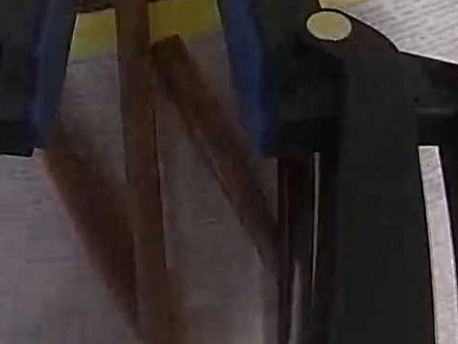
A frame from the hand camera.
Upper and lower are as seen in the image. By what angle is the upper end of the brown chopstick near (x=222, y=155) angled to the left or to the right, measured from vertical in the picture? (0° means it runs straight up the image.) 28 degrees left
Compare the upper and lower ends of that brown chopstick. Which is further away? lower
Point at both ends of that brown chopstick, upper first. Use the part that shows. (x=162, y=38) and (x=286, y=268)
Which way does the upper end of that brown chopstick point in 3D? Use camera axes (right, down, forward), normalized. [-0.44, -0.87, -0.24]
